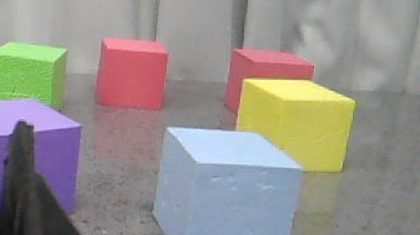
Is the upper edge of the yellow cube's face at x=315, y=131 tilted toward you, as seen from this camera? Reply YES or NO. YES
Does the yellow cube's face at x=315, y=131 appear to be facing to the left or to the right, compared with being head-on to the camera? right
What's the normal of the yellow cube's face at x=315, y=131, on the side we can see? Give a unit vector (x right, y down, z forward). (0.43, 0.32, -0.85)
